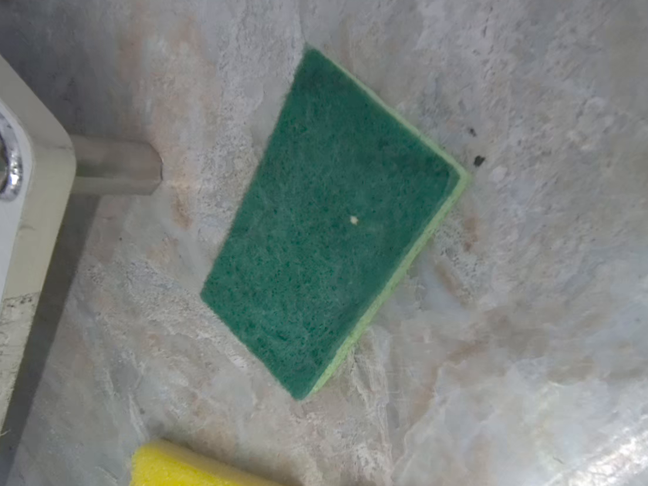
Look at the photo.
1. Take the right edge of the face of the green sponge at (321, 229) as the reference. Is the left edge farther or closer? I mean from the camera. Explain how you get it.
Normal (right, down, forward): x=-0.51, y=0.13, z=-0.85
Result: Farther.
